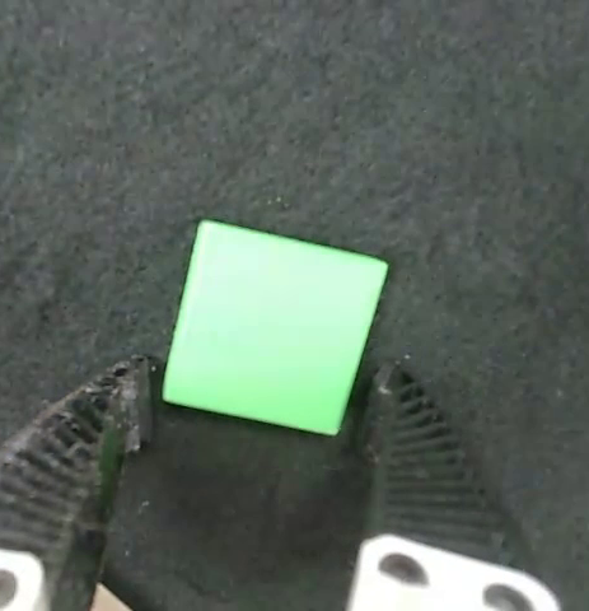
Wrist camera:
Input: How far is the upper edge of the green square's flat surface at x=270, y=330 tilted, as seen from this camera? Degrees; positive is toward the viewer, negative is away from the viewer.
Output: 13
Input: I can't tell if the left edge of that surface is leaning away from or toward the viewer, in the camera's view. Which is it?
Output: toward
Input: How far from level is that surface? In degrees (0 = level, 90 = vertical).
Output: 3 degrees
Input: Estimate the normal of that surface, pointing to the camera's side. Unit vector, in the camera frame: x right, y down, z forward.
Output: (0.19, 0.18, -0.96)
